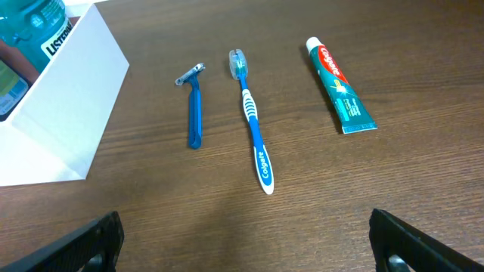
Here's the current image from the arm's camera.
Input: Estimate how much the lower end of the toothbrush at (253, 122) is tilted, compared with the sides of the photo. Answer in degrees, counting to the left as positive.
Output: -14
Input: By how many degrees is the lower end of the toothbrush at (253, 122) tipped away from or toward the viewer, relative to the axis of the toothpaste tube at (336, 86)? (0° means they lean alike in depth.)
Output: 4° toward the viewer
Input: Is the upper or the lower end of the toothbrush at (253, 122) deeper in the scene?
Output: The upper end
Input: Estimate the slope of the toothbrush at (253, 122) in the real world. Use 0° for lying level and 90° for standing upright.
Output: 1°
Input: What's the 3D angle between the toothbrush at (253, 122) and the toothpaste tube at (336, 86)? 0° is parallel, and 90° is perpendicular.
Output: 4°
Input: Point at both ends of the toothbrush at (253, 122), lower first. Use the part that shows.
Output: (270, 194) and (235, 49)
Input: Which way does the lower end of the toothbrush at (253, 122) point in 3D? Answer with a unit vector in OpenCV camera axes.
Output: x=0.16, y=0.79, z=-0.59
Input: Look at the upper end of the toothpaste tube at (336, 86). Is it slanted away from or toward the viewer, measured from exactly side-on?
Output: Away from the viewer
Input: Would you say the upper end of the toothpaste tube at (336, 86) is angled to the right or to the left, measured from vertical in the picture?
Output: To the left
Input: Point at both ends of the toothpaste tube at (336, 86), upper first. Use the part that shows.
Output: (310, 38) and (362, 134)
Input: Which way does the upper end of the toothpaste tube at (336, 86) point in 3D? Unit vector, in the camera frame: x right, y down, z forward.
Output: x=-0.18, y=-0.82, z=0.54
